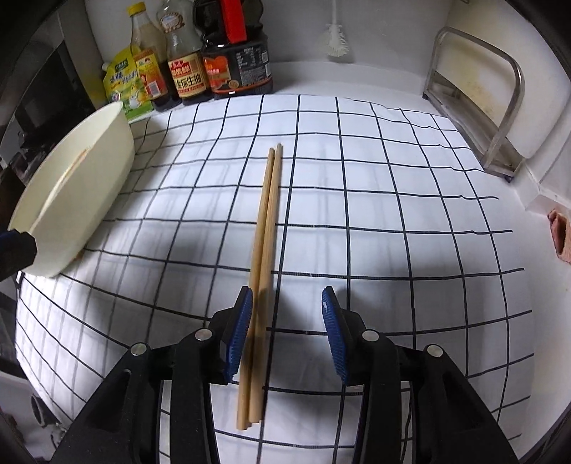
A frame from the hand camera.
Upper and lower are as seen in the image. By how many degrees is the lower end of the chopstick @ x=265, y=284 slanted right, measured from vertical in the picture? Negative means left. -5
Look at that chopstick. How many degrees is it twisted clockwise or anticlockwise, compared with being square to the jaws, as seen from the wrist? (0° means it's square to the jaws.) Clockwise by 4°.
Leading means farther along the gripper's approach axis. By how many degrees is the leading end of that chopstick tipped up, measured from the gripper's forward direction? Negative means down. 47
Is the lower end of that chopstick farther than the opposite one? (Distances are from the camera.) Nope.
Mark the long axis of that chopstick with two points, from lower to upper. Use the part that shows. x=254, y=423 and x=280, y=144
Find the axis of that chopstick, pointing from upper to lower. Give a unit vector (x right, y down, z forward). x=-0.06, y=0.86, z=-0.51
